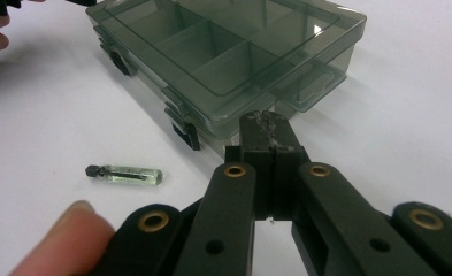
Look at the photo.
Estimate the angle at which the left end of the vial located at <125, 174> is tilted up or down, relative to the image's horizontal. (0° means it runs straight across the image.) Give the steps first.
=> Ends: left <85, 170>; right <162, 179>
Result: up by 7°
